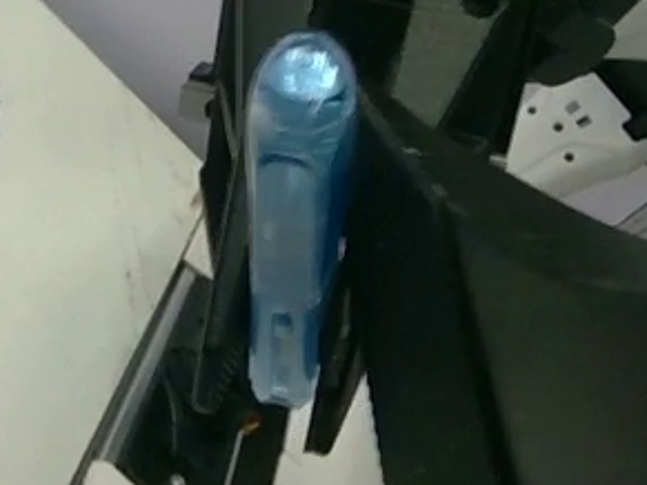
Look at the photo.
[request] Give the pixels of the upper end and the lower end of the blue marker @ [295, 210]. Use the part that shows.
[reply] [311, 32] and [278, 405]
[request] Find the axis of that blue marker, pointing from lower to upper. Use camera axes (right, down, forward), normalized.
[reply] [0.09, -0.67, -0.73]
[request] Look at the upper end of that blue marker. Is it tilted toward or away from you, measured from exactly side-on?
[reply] toward
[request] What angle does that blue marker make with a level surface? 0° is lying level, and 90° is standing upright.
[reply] 49 degrees
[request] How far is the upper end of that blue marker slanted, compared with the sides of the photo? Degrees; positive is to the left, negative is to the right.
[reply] -5
